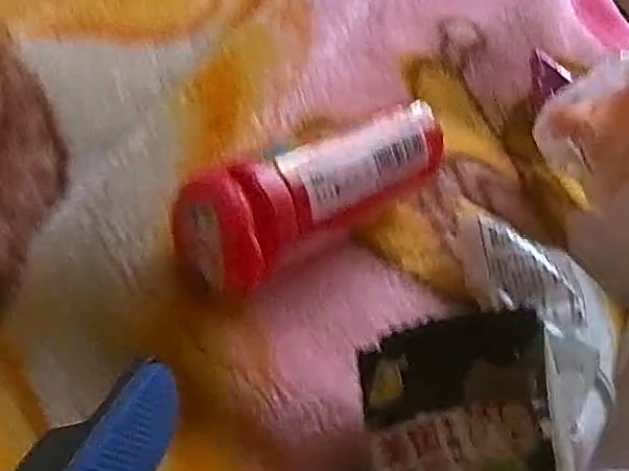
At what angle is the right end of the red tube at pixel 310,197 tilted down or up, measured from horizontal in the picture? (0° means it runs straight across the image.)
26° up
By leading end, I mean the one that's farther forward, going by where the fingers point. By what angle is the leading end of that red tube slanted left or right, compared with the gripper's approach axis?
34° right
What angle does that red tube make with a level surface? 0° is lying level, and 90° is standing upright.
7°
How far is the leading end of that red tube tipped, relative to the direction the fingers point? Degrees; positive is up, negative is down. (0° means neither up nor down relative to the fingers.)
8
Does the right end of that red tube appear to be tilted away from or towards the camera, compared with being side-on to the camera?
away
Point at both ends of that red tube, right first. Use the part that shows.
443,132 and 179,262
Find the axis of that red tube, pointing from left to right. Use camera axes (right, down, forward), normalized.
[0.66, -0.37, 0.66]
